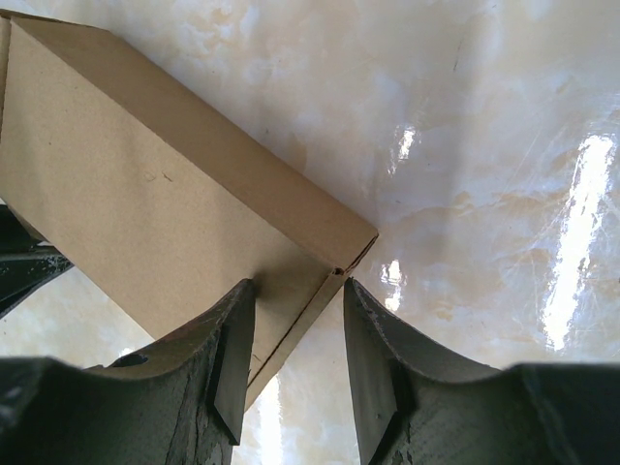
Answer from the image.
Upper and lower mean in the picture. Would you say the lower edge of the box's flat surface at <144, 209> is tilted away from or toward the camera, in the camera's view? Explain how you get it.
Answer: Normal (right, down, forward): (-0.39, 0.27, -0.88)
Result: Away from the camera
